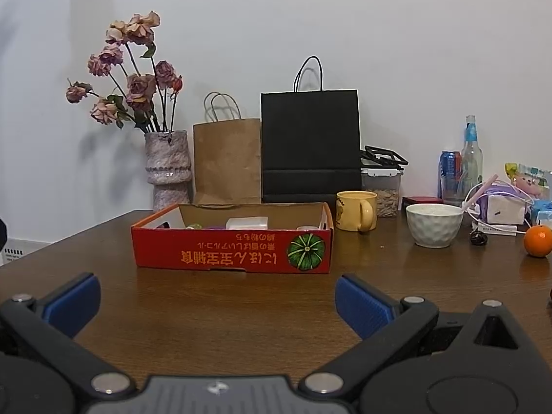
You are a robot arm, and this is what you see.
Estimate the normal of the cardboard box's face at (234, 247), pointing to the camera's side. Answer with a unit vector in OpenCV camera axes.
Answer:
(-0.08, 0.21, -0.97)
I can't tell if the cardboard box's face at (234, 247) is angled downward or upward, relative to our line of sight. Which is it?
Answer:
Down
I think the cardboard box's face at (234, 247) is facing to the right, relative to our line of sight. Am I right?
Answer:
No
